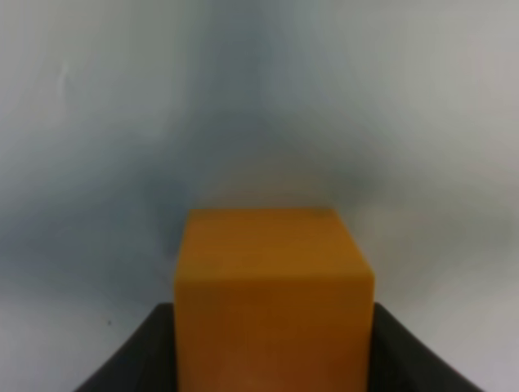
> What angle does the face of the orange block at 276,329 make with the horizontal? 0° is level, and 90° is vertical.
6°.
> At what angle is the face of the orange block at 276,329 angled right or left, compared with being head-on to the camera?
Right by 8°.
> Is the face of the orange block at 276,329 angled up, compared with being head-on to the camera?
No.
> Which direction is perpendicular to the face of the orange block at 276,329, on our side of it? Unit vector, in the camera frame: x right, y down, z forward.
x=0.09, y=0.22, z=-0.97
